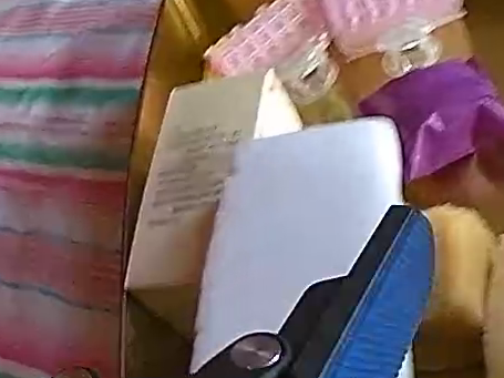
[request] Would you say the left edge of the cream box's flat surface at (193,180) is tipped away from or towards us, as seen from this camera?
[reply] Away
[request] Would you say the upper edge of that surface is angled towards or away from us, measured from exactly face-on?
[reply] Away
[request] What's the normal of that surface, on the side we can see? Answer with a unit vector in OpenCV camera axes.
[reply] (-0.43, -0.56, -0.71)
